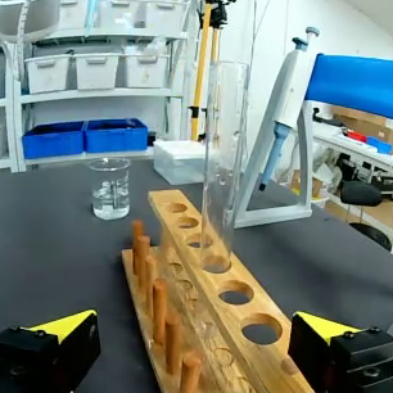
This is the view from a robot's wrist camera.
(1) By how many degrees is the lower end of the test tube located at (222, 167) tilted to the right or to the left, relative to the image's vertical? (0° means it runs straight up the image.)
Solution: left by 4°
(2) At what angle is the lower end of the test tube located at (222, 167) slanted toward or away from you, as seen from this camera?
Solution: away by 18°
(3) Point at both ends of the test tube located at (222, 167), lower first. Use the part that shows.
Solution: (213, 273) and (229, 61)
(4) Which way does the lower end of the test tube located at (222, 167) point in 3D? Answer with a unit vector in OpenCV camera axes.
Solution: [-0.04, 0.93, 0.37]
